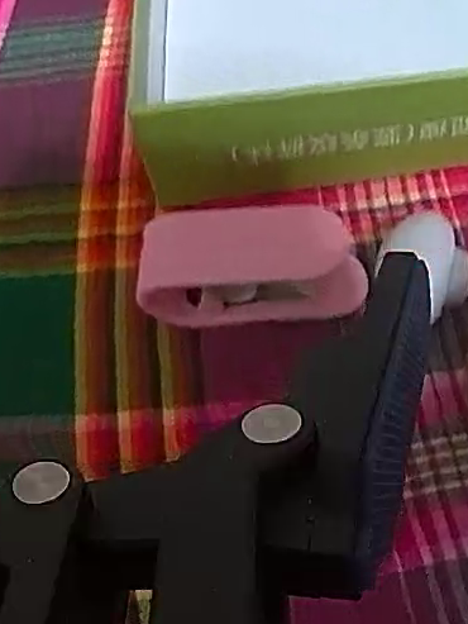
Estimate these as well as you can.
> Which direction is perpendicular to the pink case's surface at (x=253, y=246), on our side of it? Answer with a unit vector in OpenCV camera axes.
[-0.24, -0.36, -0.90]
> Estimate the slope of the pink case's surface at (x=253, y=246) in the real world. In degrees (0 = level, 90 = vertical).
9°
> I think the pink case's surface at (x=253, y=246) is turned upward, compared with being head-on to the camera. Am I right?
yes
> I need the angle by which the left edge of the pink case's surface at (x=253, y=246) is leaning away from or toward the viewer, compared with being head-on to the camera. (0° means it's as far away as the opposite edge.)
14° away from the viewer
